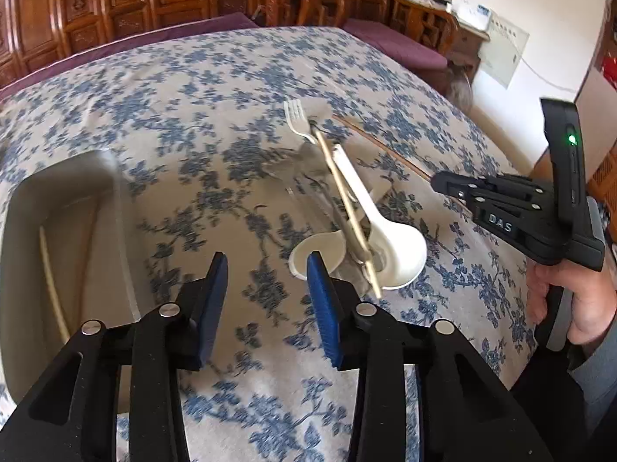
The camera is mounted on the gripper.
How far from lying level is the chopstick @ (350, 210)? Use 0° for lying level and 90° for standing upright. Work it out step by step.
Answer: Ends: lower (380, 298); upper (314, 124)
Axis, upper to lower (right, down, forward): (0.23, 0.85, -0.47)
Up: (0.17, -0.52, -0.84)
Result: 0°
